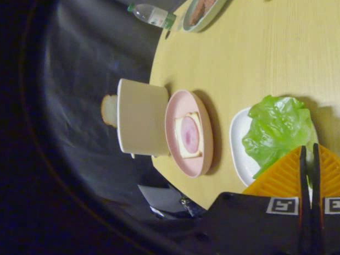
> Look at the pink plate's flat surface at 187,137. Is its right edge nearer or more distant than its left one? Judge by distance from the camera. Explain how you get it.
Normal (right, down, forward): [-0.94, 0.07, -0.35]
Result: nearer
